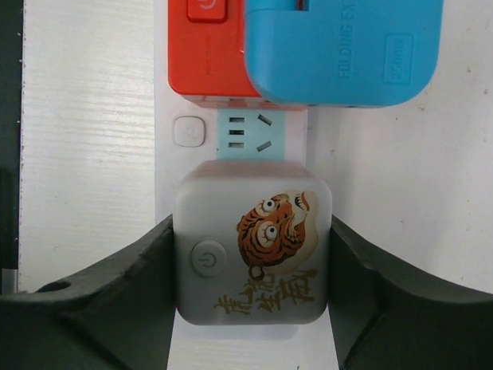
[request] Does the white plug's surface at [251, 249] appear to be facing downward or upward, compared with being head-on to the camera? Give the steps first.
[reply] Normal (right, down, forward): (-0.03, 0.07, -1.00)
Result: down
